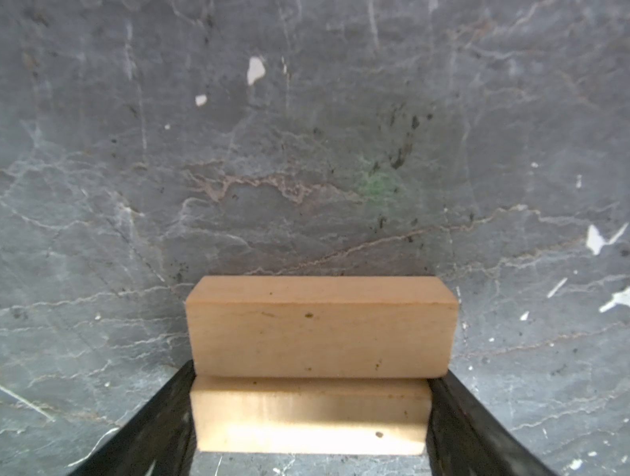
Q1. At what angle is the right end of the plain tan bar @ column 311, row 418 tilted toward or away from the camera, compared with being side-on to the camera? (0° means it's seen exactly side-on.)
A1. Toward by 4°.

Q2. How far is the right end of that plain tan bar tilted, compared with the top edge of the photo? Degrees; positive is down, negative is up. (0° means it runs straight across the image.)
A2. 0

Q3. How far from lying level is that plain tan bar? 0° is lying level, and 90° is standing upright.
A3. 2°.

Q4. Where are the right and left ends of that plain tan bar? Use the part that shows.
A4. column 437, row 418 and column 185, row 418

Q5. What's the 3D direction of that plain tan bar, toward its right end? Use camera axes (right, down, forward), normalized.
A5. x=1.00, y=-0.03, z=-0.04

